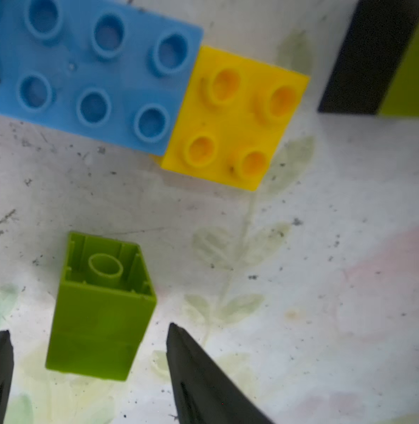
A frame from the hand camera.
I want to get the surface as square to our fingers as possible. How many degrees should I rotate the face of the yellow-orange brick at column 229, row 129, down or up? Turn it 4 deg down.
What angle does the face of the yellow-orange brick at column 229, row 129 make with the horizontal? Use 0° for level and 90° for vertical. 1 deg.
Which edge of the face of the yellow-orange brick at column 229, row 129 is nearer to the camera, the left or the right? Left.
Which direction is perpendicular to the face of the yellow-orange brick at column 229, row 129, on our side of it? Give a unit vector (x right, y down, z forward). [0.39, 0.38, -0.84]
